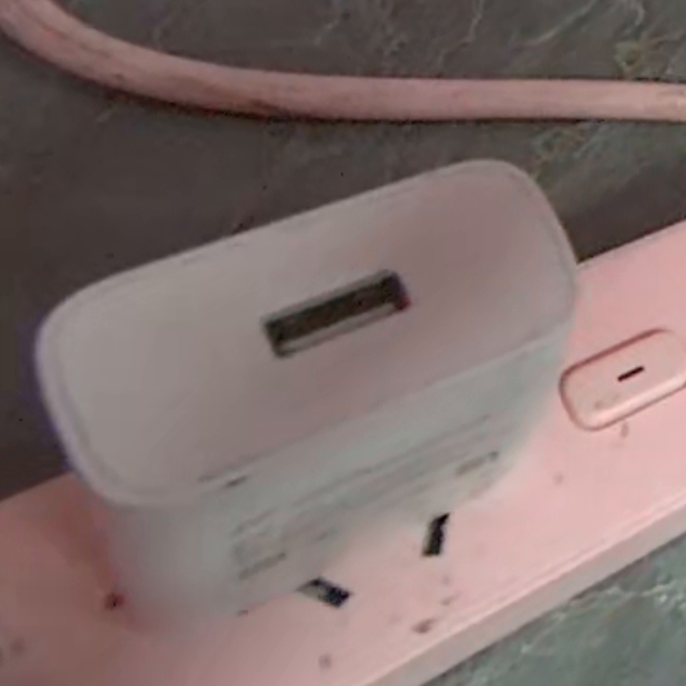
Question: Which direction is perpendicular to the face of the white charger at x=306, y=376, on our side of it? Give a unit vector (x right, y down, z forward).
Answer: (-0.04, -0.34, -0.94)

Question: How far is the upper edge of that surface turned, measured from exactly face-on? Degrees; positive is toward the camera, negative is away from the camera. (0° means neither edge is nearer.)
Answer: -19

